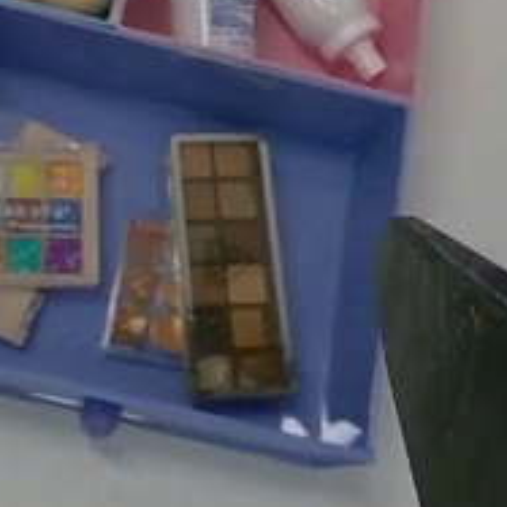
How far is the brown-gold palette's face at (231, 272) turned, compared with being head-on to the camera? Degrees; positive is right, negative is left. 15
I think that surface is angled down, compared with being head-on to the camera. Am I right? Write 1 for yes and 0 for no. 0
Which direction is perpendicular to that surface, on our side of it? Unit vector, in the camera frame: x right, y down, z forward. x=0.28, y=-0.22, z=-0.94
